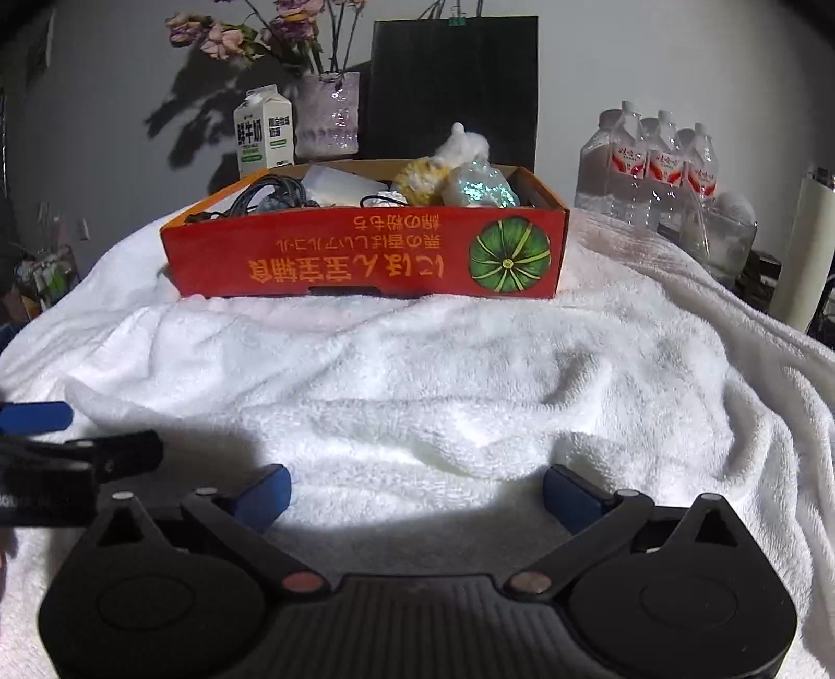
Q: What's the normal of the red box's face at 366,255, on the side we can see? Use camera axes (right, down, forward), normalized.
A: (-0.10, 0.62, -0.78)
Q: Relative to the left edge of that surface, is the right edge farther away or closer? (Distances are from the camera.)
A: closer
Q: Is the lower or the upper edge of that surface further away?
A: the lower edge
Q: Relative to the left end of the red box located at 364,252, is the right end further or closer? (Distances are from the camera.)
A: closer
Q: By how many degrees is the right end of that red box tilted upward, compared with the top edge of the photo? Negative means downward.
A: 1
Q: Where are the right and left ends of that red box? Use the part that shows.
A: 567,260 and 162,268
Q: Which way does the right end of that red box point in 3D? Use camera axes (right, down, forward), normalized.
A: (0.99, 0.03, -0.10)
